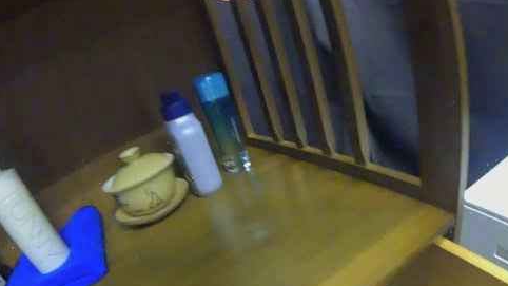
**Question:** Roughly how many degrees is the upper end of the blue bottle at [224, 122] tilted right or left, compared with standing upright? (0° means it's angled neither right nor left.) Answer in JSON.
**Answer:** {"direction": "right", "degrees": 1}

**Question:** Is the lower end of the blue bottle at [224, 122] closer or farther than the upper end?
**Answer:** Farther

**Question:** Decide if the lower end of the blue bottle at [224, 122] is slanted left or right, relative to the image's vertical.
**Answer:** Right

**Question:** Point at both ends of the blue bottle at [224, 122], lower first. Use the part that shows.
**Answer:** [241, 171] and [208, 73]

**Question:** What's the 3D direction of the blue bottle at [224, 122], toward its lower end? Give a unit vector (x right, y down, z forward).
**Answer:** [0.24, 0.92, 0.32]

